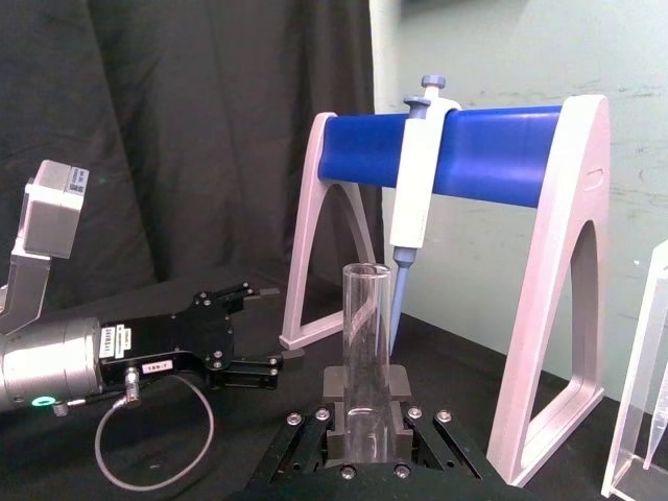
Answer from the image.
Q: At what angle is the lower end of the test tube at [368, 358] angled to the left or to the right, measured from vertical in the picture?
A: 1° to the right
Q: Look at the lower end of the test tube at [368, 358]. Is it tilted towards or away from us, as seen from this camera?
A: away from us
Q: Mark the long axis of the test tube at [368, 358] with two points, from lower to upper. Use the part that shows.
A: [370, 463] and [365, 263]
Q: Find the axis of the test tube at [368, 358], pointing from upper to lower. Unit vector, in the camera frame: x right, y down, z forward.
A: (0.03, 0.99, 0.14)
